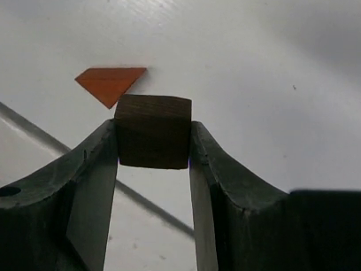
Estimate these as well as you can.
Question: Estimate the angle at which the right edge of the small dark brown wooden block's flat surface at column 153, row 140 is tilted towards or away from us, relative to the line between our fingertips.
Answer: towards us by 4 degrees

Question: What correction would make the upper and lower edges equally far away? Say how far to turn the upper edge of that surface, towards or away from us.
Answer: turn it away from us by 36 degrees

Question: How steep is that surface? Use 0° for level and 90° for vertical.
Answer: 10 degrees

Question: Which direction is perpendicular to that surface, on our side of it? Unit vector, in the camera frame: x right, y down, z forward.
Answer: x=-0.04, y=0.57, z=-0.82

